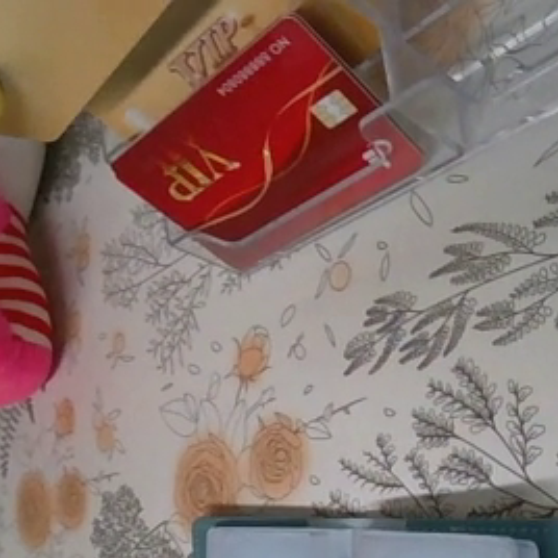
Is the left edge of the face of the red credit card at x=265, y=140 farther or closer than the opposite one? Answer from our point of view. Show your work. Normal (right, down, forward): [-0.22, 0.76, -0.61]
Result: Farther.
